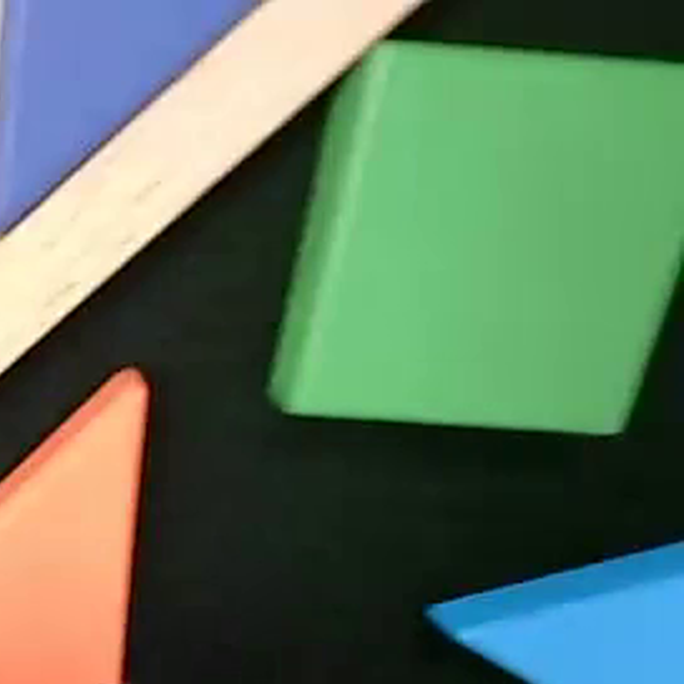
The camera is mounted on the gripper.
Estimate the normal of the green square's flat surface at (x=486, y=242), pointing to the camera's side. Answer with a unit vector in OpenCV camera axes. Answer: [0.37, 0.20, -0.91]
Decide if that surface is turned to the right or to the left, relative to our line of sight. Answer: To the right.
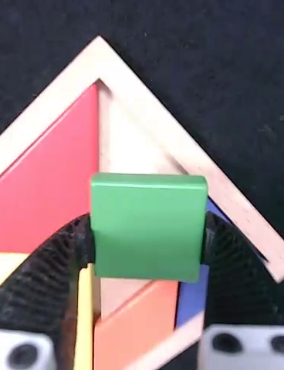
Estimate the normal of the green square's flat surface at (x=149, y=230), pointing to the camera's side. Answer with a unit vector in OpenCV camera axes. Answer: [-0.06, 0.31, -0.95]
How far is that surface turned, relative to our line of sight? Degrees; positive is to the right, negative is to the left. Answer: -3
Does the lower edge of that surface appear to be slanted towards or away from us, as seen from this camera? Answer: Away from us.
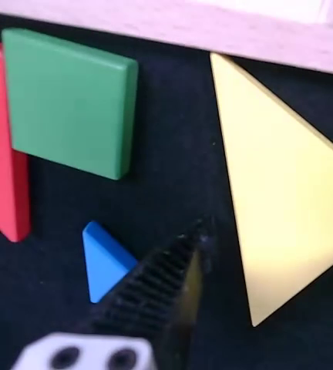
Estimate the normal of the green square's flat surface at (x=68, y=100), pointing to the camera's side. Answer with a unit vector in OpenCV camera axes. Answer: [-0.33, 0.44, -0.84]
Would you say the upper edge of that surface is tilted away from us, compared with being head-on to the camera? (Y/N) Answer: N
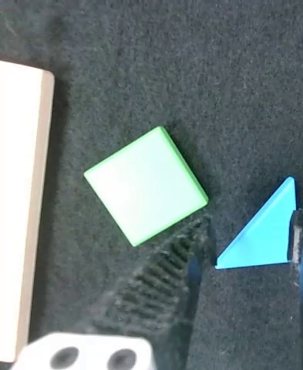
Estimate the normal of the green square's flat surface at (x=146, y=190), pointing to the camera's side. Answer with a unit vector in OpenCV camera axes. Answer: [-0.24, 0.17, -0.96]
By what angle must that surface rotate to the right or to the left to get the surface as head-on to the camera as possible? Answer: Turn it to the right by 15°.
